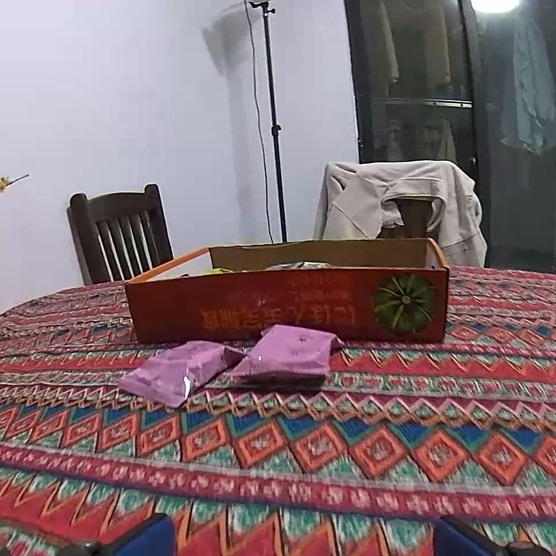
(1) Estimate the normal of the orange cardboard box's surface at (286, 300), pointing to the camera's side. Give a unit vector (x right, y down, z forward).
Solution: (-0.25, 0.24, -0.94)
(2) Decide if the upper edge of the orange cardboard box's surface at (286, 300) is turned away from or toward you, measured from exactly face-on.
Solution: toward me
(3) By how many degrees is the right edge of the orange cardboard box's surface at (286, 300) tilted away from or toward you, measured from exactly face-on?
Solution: toward me by 14 deg
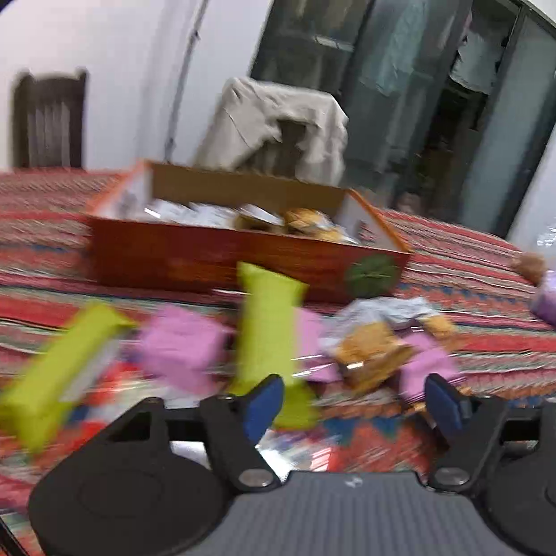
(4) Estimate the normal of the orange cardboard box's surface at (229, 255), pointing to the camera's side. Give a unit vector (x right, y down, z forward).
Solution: (0.11, 0.55, -0.83)
